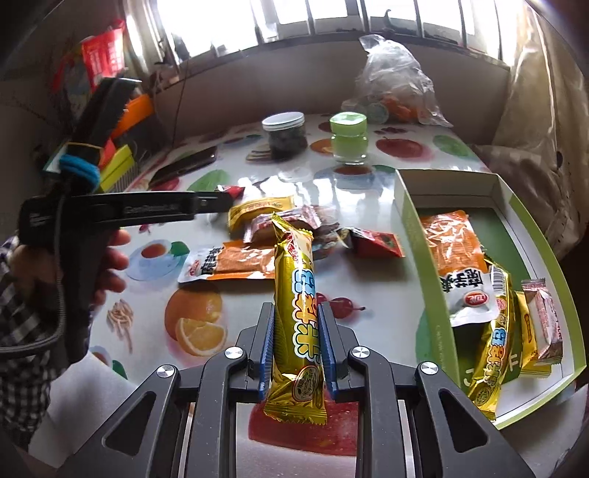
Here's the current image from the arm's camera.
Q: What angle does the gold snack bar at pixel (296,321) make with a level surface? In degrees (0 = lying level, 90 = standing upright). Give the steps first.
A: Ends: upper (294,215); lower (297,427)
Axis, lower to upper (right, down, forward): (-0.01, -0.73, 0.68)
Up: (-0.18, -0.67, -0.72)
Result: 0°
